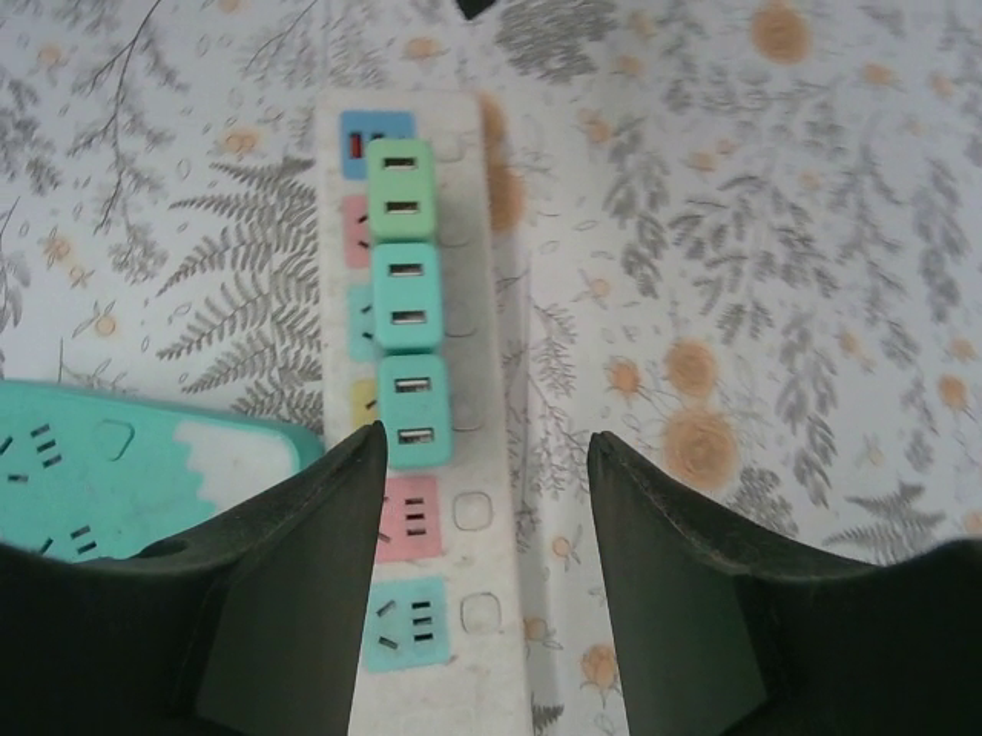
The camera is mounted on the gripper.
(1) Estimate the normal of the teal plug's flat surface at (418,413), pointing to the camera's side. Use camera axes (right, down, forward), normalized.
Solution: x=0.15, y=-0.14, z=-0.98
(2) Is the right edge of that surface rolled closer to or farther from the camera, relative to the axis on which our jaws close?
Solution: Farther.
